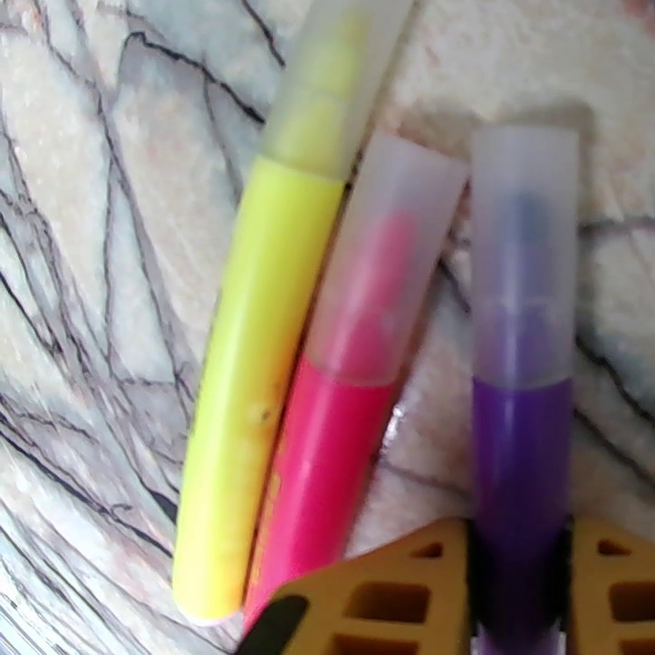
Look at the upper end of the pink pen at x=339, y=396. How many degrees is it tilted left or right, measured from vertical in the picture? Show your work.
Ends: upper x=427, y=148; lower x=271, y=636
Result: Right by 18°
